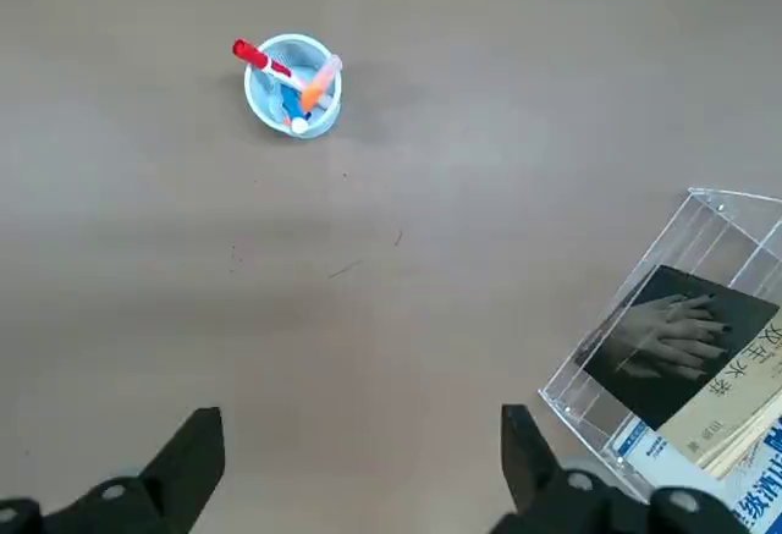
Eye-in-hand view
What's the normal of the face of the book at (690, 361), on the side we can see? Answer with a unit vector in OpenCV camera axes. (-0.74, -0.61, -0.28)
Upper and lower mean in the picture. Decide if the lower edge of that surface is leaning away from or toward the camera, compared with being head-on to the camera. Toward the camera
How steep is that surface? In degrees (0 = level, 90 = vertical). 82°
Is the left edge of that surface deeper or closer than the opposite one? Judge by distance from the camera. Deeper
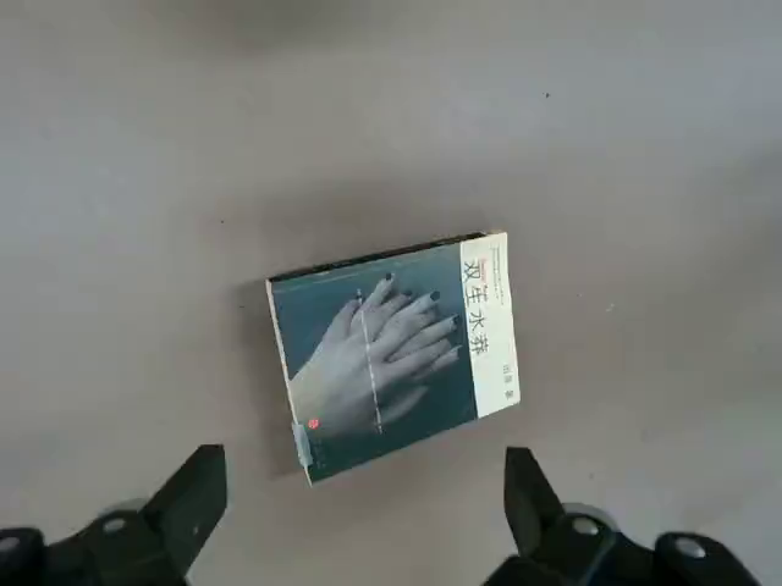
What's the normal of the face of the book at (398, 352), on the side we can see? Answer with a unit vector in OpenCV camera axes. (0.44, 0.15, -0.88)
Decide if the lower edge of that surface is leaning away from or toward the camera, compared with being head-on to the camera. Away from the camera
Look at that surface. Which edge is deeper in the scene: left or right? The right edge
